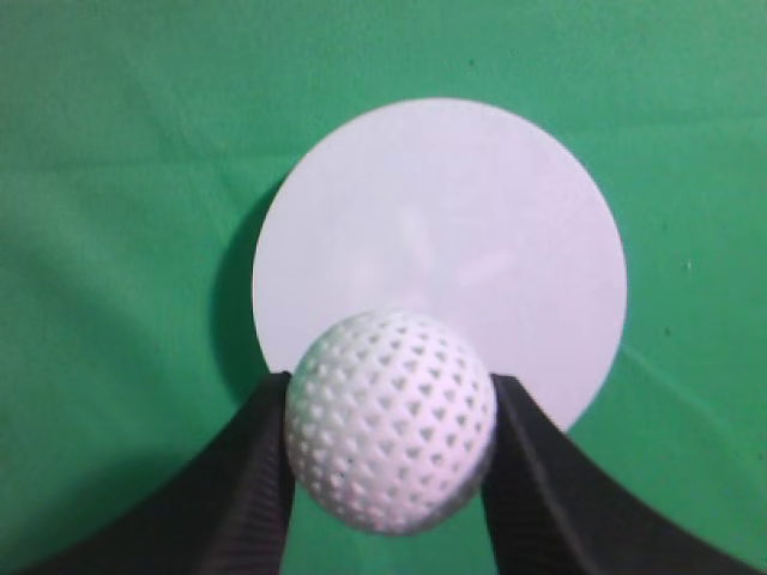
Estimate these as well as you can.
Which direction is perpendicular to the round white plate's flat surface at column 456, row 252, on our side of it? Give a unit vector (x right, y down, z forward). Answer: (-0.04, 0.03, -1.00)
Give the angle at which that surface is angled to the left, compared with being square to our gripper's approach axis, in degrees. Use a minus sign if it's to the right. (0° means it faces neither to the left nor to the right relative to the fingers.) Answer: 2
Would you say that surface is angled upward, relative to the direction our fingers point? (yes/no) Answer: Yes.
